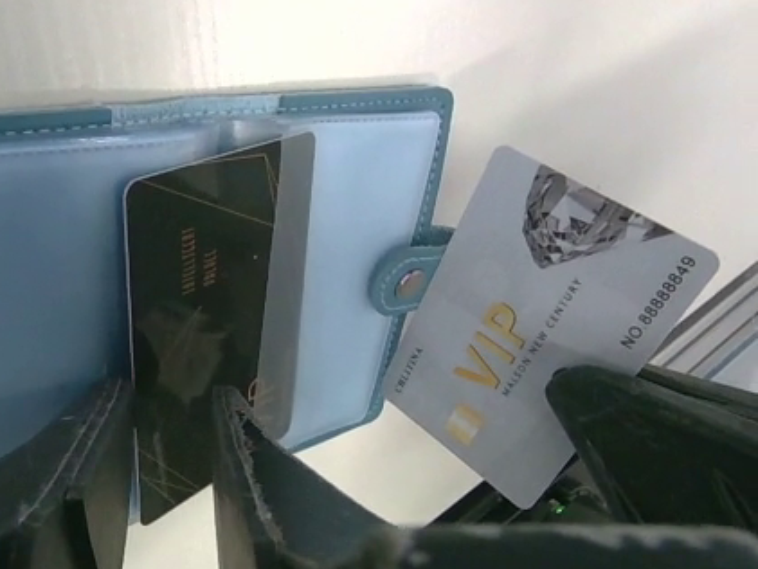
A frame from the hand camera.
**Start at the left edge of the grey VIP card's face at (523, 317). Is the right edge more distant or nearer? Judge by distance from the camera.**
Nearer

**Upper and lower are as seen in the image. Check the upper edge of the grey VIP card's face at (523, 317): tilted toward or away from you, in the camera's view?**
Toward

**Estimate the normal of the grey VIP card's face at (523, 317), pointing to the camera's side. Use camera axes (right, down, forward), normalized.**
x=-0.60, y=0.22, z=-0.77

